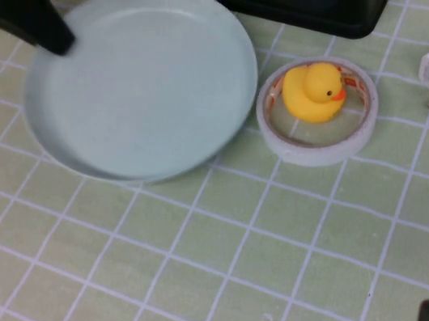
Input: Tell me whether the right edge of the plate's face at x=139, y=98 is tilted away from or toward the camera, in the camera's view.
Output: Toward
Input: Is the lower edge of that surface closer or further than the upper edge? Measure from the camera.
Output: Closer
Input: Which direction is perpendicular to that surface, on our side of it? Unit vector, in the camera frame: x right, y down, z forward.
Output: x=-0.20, y=-0.50, z=-0.84
